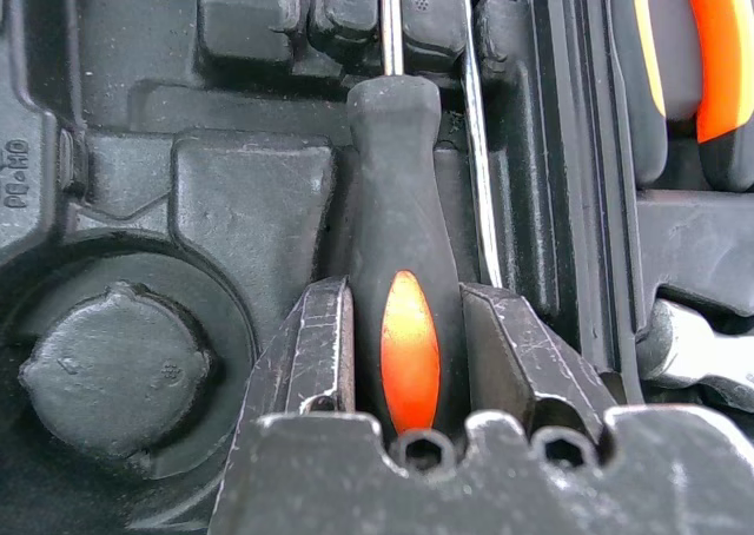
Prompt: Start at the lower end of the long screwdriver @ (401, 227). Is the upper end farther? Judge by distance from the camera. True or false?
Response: true

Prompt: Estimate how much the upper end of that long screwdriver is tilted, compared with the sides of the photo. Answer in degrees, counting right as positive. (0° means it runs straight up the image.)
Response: -4

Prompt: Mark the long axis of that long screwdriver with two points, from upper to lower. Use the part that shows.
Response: (385, 0) and (416, 435)

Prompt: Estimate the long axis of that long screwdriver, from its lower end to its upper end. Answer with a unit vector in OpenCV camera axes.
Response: [-0.06, -0.98, 0.20]

